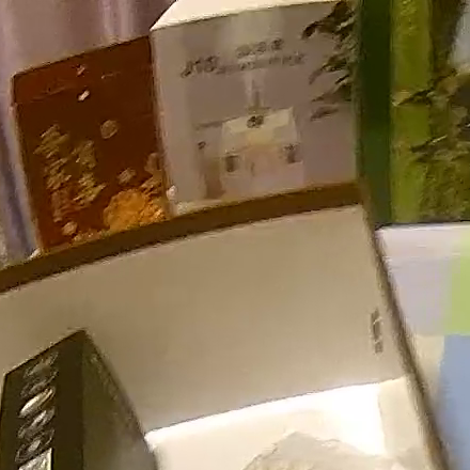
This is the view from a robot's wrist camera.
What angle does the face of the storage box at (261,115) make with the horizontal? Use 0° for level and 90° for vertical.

89°

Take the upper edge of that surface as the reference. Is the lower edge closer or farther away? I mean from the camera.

farther away

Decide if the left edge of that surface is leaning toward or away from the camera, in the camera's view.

away

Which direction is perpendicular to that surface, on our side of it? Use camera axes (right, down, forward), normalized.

(-0.17, 0.44, -0.88)

